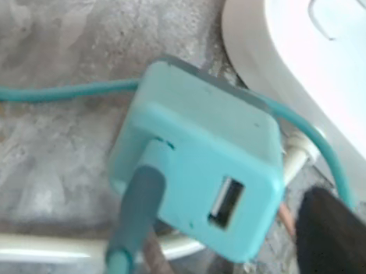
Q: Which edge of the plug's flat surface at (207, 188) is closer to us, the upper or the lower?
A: Upper
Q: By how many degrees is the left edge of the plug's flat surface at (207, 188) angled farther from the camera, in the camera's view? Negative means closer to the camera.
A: 1
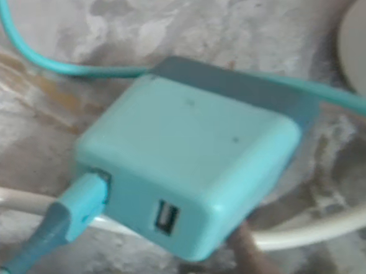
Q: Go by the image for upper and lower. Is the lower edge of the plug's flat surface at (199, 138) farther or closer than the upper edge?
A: Closer
